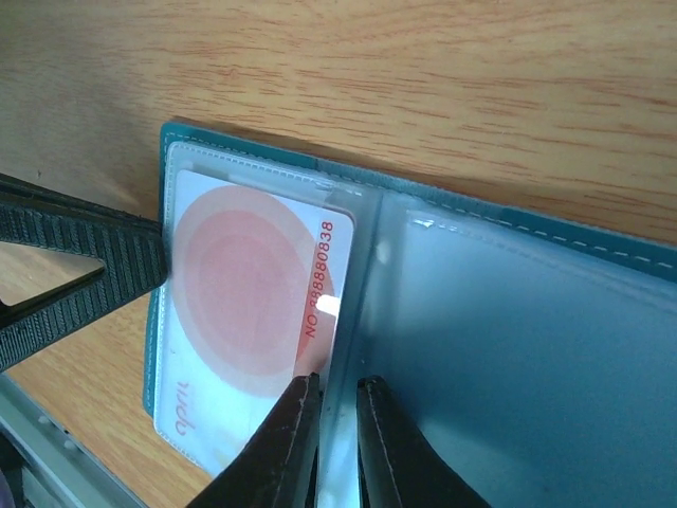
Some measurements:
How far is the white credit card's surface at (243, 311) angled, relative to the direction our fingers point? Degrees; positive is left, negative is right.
34
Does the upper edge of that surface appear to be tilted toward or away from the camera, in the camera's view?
Toward the camera
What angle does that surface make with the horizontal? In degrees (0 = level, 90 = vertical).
3°
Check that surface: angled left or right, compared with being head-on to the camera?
Left
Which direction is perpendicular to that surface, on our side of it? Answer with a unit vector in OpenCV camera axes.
(-0.54, 0.13, -0.83)
